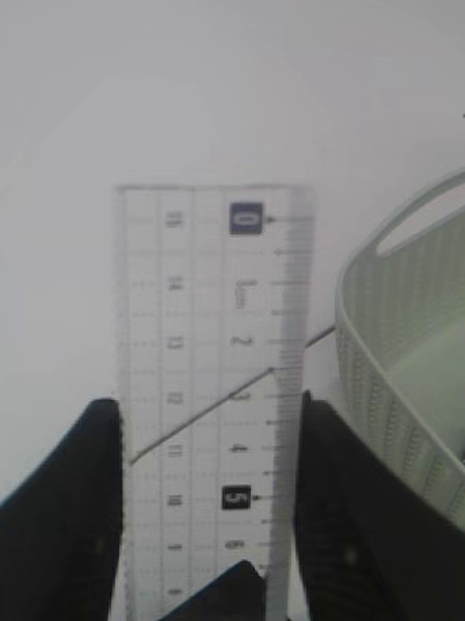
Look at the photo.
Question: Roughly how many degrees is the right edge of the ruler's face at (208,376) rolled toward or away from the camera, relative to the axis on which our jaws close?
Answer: 4° away.

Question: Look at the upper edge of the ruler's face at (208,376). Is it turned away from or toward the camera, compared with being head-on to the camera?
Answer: Toward.

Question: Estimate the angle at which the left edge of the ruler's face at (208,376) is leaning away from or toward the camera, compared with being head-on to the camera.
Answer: 5° toward.

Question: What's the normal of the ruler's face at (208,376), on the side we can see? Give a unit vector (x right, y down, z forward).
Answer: [0.11, 0.35, -0.93]

